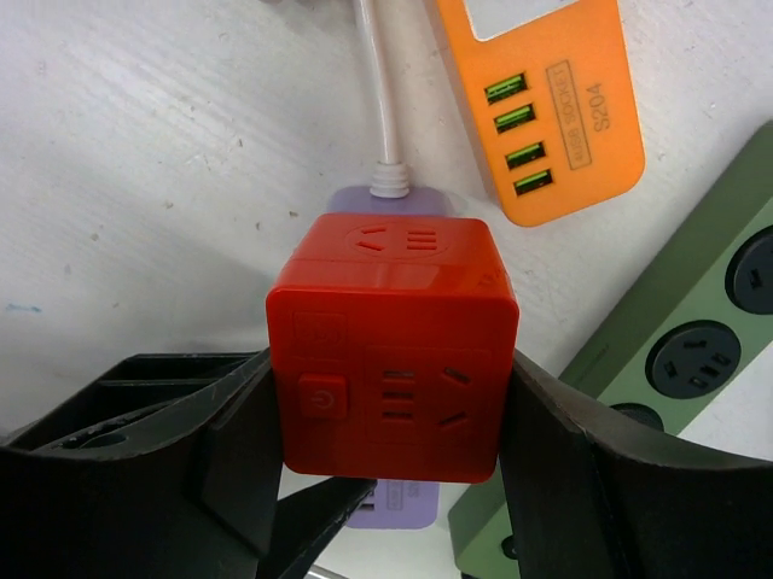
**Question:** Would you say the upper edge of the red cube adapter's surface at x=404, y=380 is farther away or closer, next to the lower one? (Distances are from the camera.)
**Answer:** closer

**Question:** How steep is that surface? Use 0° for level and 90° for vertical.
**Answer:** 4 degrees

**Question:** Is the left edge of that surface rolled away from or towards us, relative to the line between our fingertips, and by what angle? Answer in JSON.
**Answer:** {"direction": "away", "degrees": 3}

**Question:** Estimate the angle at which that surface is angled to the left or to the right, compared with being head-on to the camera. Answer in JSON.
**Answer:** {"direction": "left", "degrees": 3}

